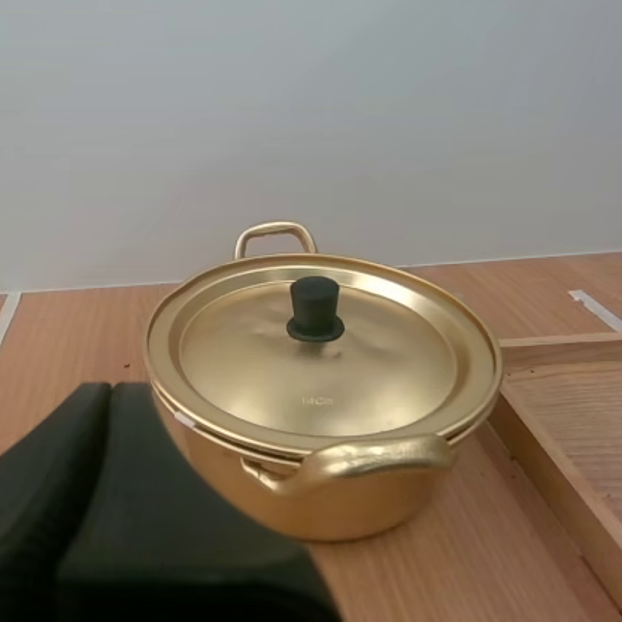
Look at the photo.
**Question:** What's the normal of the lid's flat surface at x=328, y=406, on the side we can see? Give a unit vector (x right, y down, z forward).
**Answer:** (0.02, -0.86, -0.51)

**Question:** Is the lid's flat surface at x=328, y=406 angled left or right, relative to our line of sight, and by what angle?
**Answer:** 5° right

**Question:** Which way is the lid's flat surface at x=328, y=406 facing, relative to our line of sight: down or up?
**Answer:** Up

